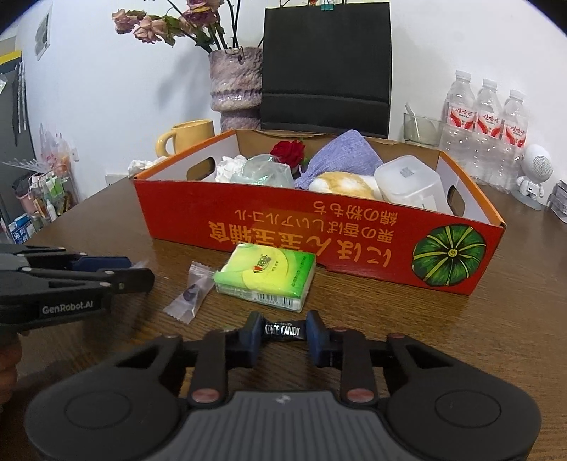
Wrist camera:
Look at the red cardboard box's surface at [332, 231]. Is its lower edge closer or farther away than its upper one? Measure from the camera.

farther away

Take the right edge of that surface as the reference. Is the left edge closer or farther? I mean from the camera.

farther

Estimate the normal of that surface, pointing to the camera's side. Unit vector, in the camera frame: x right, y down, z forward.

x=-0.30, y=0.55, z=-0.78

